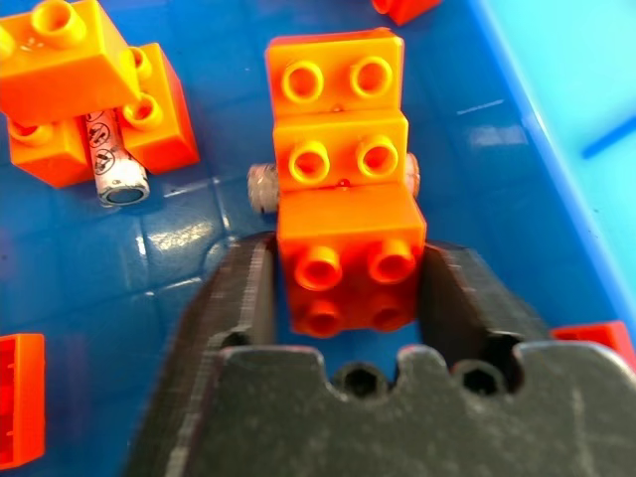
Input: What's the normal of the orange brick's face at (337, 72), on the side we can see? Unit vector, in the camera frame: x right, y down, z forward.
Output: x=0.03, y=0.46, z=-0.88
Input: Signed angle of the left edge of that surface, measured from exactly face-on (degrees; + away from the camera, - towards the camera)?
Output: -4
